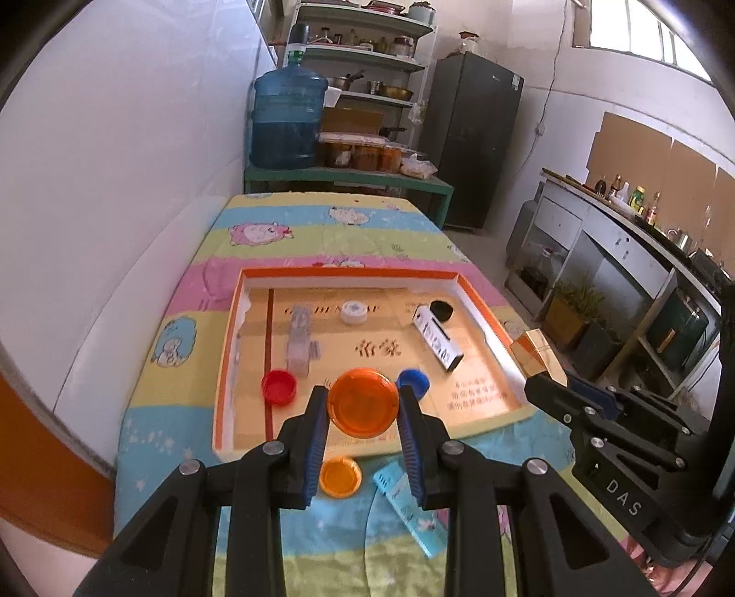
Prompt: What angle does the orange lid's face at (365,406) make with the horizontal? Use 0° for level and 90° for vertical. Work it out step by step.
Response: Normal (right, down, forward): (-0.01, -0.16, -0.99)
Up: (0.15, -0.80, -0.59)
Result: 45 degrees

